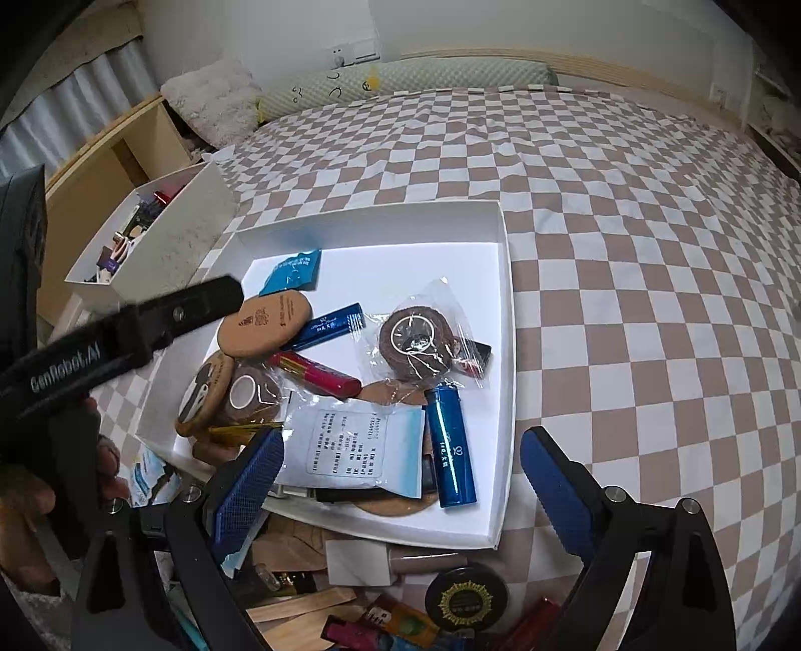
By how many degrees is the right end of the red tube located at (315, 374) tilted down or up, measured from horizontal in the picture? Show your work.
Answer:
Ends: right (359, 394); left (272, 353)
Result: 26 degrees down.
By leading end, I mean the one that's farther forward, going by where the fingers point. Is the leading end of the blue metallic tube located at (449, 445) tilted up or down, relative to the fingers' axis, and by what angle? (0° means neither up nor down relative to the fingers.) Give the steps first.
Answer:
Ends: upper (440, 384); lower (457, 505)
Axis, lower to upper (right, down, forward): [-0.09, -0.83, 0.55]
Fingers: [0.01, -0.20, 0.98]
Result: 45 degrees up.
